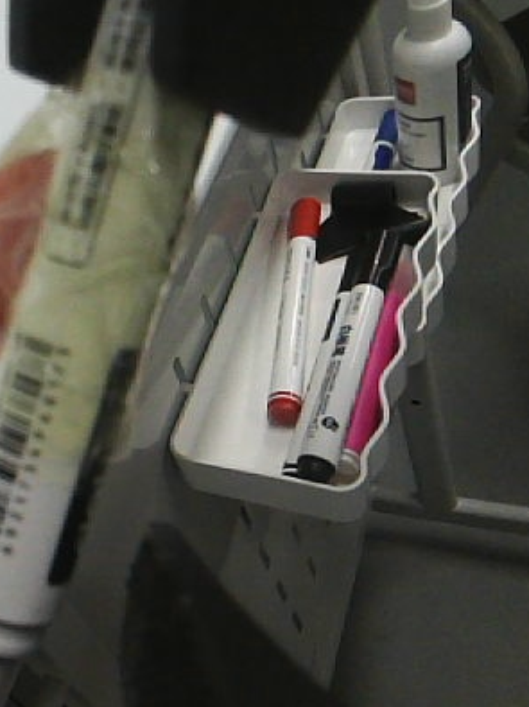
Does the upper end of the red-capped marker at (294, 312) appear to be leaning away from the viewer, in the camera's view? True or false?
true
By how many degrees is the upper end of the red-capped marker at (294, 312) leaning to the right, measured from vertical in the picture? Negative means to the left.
6
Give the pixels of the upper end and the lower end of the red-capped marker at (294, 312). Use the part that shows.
(306, 197) and (282, 425)
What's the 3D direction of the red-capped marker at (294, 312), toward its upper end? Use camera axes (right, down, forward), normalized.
[0.10, -0.77, 0.62]
